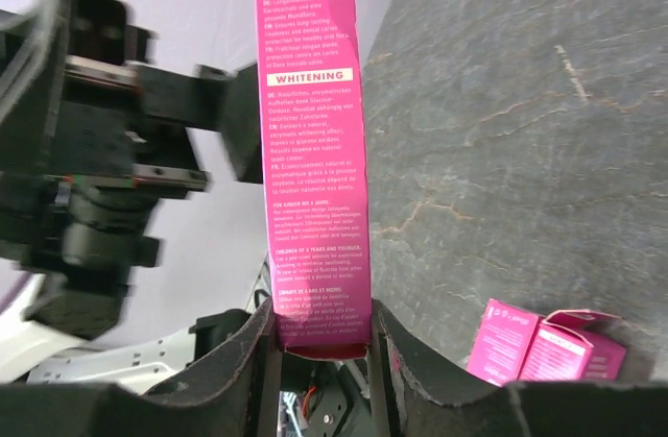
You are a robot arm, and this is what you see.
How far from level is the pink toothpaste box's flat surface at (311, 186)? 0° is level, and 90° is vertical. 64°.
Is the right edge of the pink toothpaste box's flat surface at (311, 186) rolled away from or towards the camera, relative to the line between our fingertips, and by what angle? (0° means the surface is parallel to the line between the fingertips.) 2° away.
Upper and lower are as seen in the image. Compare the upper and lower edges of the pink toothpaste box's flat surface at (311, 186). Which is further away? Upper.
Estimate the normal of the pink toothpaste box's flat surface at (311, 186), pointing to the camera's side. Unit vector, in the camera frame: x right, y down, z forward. (0.04, -0.08, -1.00)
